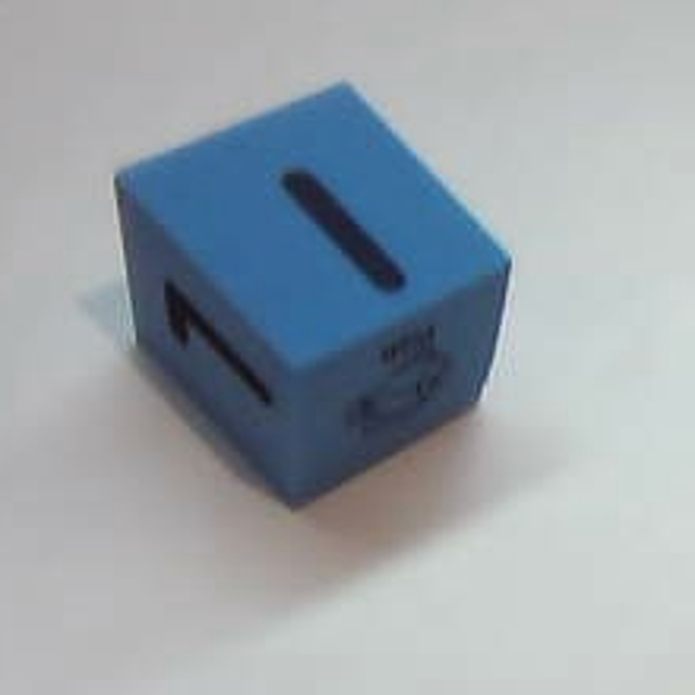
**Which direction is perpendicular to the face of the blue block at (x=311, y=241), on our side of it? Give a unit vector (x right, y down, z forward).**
x=0.05, y=-0.58, z=-0.82

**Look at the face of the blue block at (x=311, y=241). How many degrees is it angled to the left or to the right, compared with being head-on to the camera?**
right by 3°

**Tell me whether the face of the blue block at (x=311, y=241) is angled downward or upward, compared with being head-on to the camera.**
up

